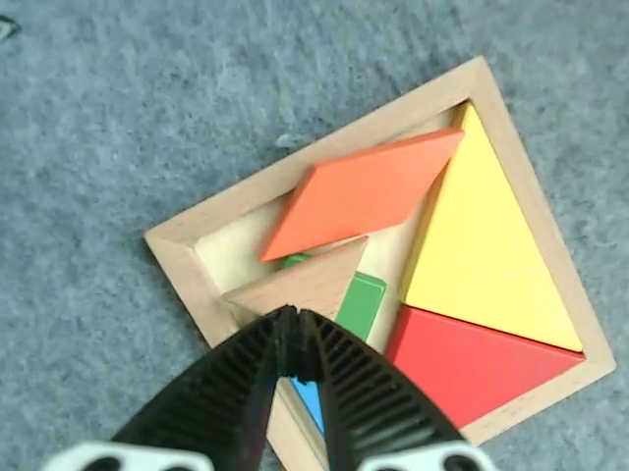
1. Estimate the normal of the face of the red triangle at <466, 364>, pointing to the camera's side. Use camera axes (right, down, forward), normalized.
x=0.09, y=0.15, z=-0.98
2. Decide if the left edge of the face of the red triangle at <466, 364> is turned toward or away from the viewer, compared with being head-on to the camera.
toward
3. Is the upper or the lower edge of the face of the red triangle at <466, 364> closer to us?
upper
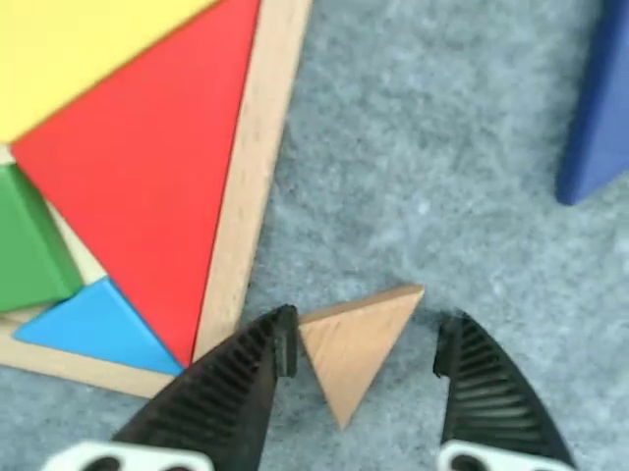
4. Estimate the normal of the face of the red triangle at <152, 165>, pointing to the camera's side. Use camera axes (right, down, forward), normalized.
x=-0.03, y=0.33, z=-0.94
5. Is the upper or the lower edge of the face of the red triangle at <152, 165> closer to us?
upper
